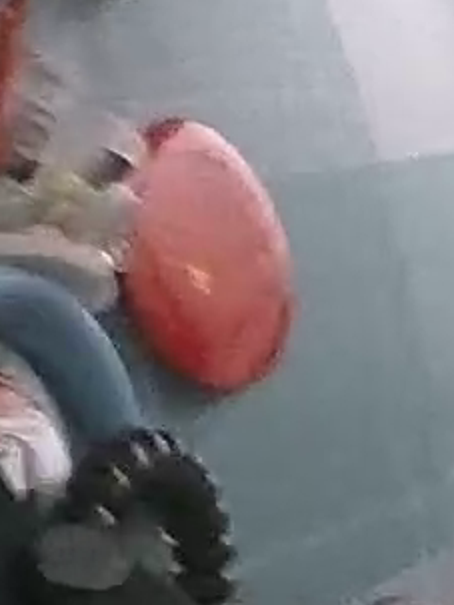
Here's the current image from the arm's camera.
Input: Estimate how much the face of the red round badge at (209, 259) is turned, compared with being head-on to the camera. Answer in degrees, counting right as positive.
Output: 51
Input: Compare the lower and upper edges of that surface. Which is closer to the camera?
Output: lower
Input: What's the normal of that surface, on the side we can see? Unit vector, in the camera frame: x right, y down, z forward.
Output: [0.75, -0.27, -0.60]
